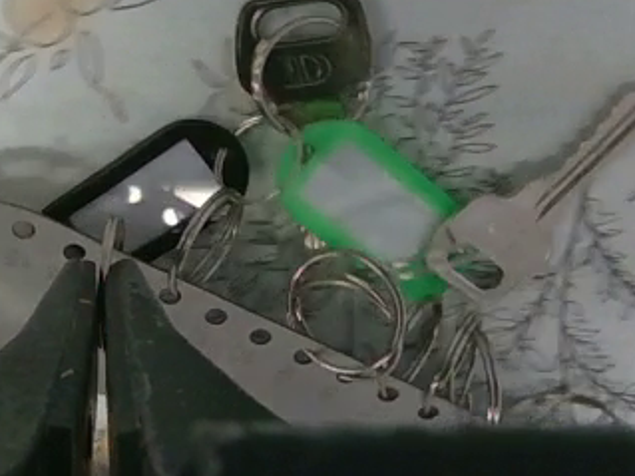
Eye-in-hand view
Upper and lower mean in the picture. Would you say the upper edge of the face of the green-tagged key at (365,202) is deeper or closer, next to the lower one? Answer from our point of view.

Closer

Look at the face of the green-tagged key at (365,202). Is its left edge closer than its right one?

Yes

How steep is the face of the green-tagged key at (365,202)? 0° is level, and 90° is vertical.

2 degrees

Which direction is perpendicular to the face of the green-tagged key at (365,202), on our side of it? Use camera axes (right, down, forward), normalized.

[0.14, 0.48, -0.87]

